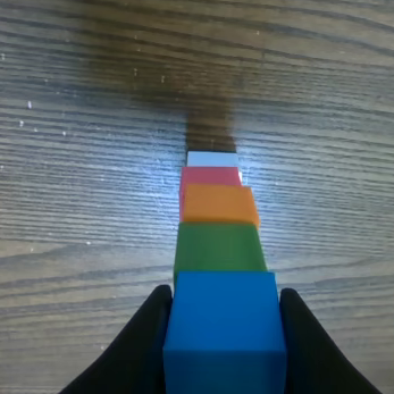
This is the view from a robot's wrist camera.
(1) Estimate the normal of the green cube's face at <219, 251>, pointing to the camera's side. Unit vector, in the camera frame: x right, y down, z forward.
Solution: (-0.02, -0.83, -0.55)
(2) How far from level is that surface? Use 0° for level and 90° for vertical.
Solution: 82 deg.
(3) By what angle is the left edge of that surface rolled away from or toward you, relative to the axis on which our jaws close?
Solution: 4 deg toward me.
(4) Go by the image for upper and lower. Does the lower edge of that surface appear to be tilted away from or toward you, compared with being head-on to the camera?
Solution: Toward me.
